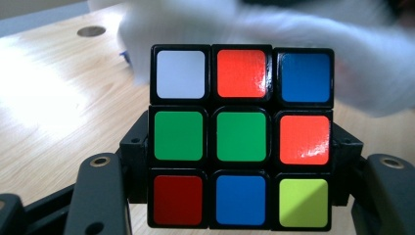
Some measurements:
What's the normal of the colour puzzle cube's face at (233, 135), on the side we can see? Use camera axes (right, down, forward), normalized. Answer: [-0.07, 0.02, -1.00]
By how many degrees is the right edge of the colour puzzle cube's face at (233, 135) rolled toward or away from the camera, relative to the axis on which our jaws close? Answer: 4 deg toward the camera
